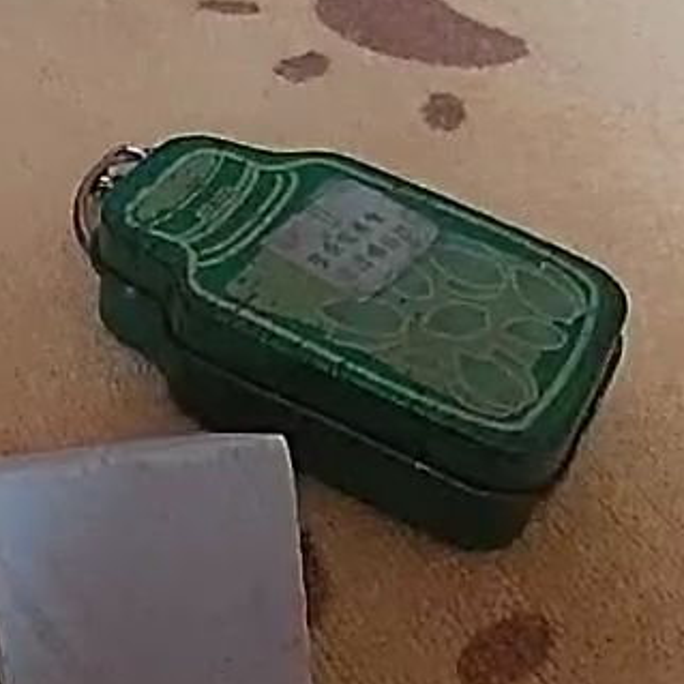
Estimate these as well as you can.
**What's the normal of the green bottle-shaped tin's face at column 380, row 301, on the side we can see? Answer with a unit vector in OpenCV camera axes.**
[0.18, -0.72, -0.67]

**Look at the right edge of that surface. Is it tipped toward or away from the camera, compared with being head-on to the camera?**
Away

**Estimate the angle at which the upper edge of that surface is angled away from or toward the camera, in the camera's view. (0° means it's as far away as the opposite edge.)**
49° away

